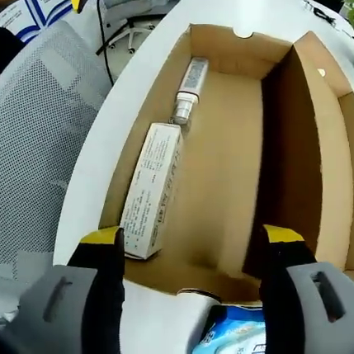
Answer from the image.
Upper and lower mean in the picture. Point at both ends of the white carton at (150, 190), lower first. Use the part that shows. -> (135, 257) and (168, 123)
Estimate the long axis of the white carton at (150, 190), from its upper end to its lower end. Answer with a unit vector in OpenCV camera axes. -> (-0.22, 0.95, -0.22)
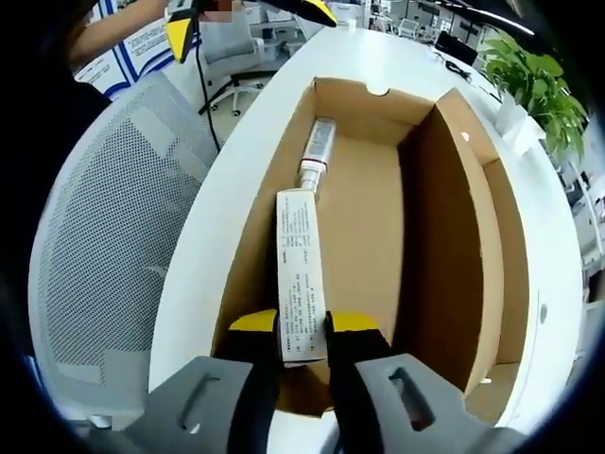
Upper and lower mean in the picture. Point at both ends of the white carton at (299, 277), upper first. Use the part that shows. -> (293, 189) and (305, 364)
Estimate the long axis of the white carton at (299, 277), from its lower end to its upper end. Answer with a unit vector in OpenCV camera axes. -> (-0.07, -0.86, 0.50)
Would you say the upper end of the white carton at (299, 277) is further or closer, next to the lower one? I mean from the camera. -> further
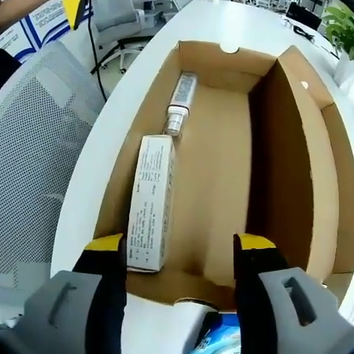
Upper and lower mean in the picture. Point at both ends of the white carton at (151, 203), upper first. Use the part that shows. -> (161, 134) and (144, 271)
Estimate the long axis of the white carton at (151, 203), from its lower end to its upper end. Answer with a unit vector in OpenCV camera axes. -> (0.09, -0.94, 0.32)
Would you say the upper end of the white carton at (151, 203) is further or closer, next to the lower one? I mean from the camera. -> further
